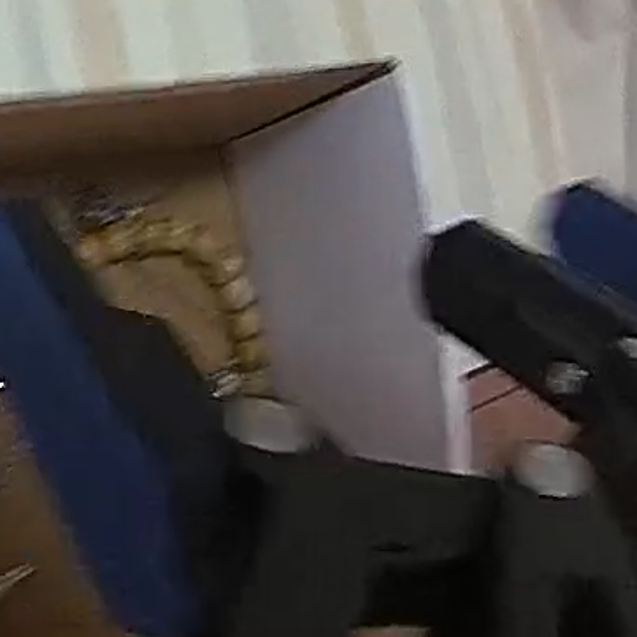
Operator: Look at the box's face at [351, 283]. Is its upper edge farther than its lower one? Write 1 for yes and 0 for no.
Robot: 0
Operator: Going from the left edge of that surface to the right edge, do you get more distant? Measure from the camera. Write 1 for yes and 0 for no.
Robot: 0
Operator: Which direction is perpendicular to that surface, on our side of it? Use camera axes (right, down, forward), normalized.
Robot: (-0.74, 0.20, -0.65)
